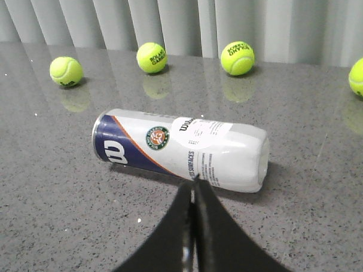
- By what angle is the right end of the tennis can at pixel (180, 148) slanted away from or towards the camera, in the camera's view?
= Towards the camera by 28°.
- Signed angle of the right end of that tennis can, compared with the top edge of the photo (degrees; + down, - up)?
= 11
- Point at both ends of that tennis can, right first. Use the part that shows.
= (267, 165) and (93, 130)
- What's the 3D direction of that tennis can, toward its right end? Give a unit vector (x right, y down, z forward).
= x=0.89, y=0.16, z=-0.43
